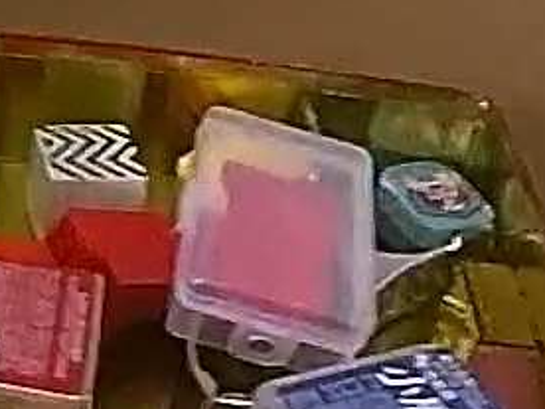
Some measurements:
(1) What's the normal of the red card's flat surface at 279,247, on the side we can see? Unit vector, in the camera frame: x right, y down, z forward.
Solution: x=0.29, y=-0.64, z=-0.71
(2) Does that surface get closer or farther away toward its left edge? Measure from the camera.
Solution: closer
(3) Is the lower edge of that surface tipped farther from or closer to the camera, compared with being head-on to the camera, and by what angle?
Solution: closer by 40 deg
